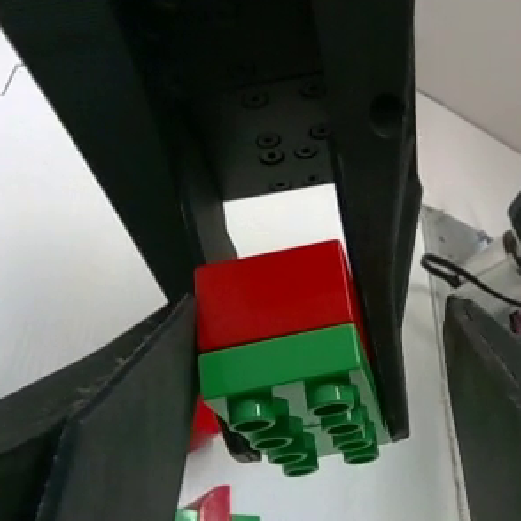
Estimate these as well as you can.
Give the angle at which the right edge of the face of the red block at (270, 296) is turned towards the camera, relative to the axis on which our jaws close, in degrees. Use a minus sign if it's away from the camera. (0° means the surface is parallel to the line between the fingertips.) 7
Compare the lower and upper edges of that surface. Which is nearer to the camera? lower
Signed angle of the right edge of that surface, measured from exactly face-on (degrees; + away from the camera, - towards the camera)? -15
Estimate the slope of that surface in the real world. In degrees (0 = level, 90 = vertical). 47°
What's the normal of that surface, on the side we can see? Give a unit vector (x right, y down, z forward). [-0.24, -0.44, -0.87]
